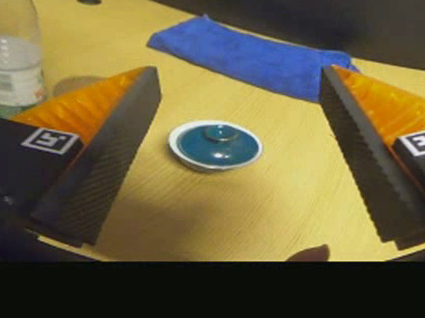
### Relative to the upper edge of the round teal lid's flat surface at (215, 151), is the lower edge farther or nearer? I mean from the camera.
nearer

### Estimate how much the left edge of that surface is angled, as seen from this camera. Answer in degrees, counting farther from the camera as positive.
3

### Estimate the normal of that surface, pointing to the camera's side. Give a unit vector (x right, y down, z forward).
[-0.05, -0.56, -0.82]

